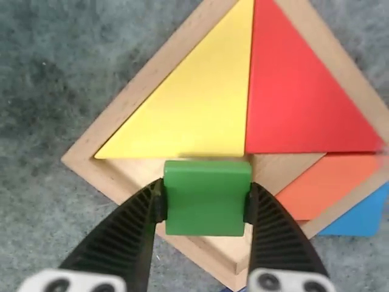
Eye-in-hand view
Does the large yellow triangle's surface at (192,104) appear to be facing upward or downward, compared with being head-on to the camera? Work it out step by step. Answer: Normal (right, down, forward): [0.00, 0.34, -0.94]
Result: downward
